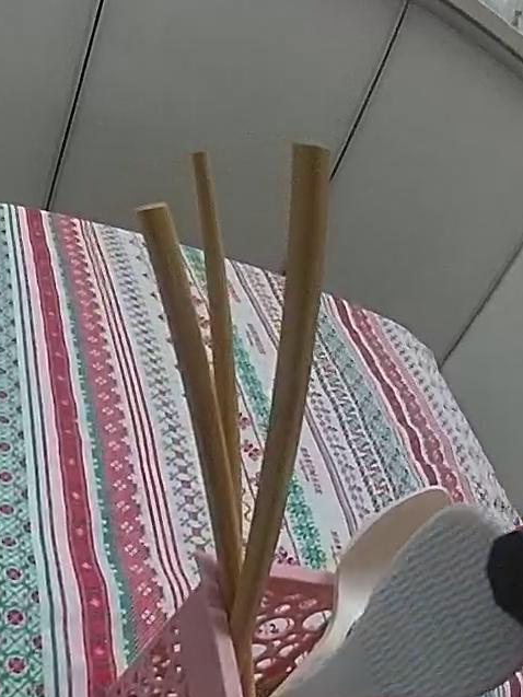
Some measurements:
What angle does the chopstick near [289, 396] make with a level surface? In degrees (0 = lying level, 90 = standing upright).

67 degrees

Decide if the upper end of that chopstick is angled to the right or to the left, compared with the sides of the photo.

to the right

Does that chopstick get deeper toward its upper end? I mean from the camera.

no

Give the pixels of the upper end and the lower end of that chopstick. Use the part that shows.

[312, 144] and [234, 647]

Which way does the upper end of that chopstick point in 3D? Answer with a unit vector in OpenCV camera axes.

(0.15, -0.94, -0.29)

